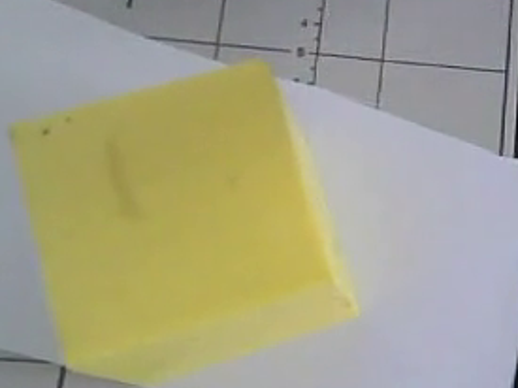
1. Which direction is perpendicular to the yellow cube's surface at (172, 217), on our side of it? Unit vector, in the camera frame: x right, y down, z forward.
(-0.22, -0.27, -0.94)
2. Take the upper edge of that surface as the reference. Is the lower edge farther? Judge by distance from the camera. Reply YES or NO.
NO
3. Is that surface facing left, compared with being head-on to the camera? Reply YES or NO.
YES
